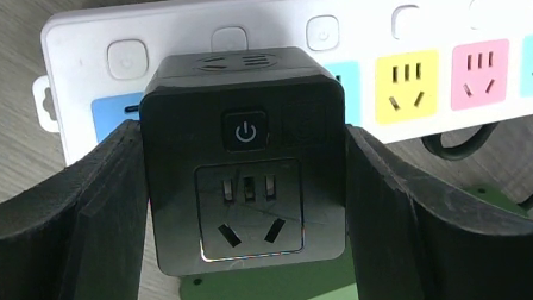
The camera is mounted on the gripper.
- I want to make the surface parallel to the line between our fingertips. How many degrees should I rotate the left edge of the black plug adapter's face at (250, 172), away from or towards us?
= Turn it away from us by 5°.
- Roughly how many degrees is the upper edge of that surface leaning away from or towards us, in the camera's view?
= Towards us by 21°.
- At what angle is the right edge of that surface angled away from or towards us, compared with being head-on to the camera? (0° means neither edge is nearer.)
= Away from us by 5°.
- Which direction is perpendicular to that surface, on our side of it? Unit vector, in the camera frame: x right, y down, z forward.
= (0.12, 0.31, -0.94)
